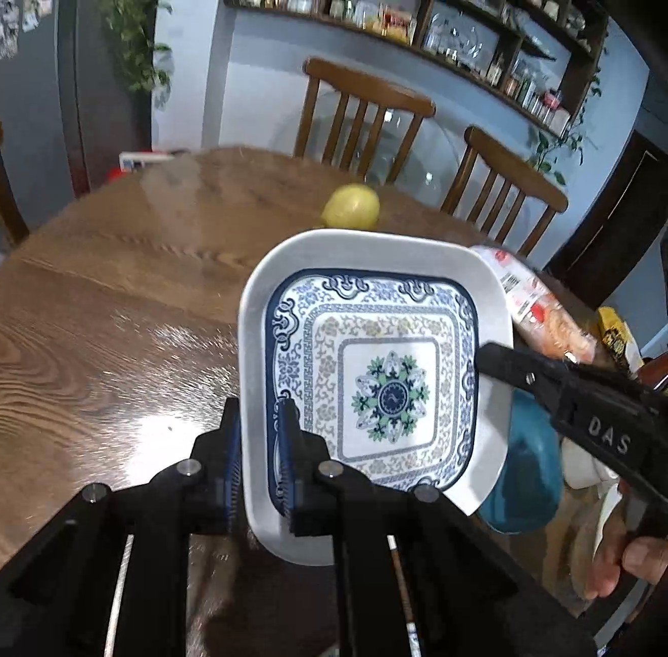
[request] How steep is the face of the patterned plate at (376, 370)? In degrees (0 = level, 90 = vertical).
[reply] 26 degrees
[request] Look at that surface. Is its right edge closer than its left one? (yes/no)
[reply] No
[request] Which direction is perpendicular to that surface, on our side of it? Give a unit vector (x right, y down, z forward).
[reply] (0.31, -0.15, -0.94)
